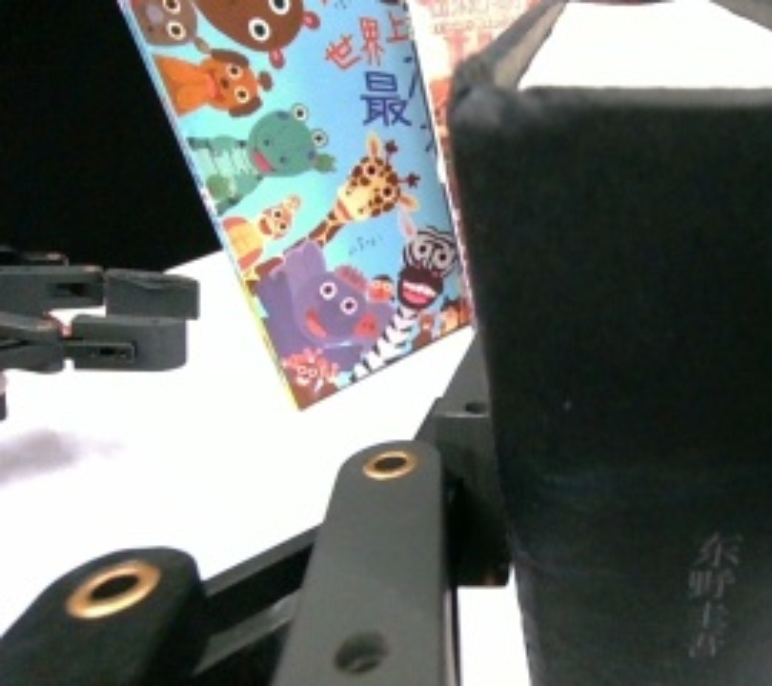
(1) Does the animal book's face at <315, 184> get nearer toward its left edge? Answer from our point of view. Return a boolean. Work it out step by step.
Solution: Normal (right, down, forward): (0.49, 0.29, -0.82)
Result: True
